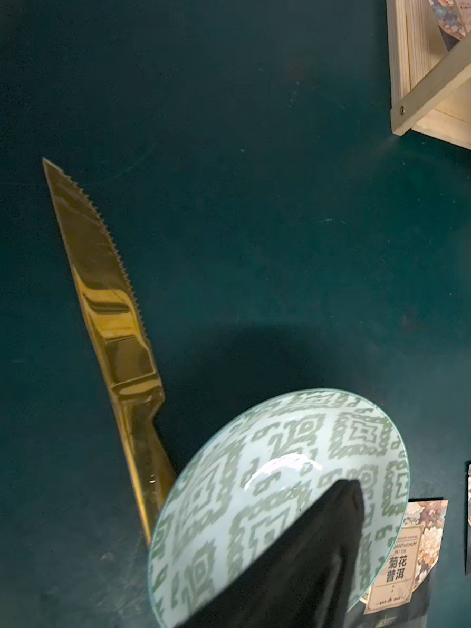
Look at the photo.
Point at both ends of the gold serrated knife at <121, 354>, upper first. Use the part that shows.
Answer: <71, 160> and <168, 535>
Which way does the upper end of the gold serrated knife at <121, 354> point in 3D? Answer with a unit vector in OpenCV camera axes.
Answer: (-0.21, -0.98, 0.06)
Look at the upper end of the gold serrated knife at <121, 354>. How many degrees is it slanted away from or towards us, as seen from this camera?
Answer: 2° away from us.
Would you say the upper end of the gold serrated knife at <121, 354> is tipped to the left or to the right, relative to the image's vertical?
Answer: To the left.
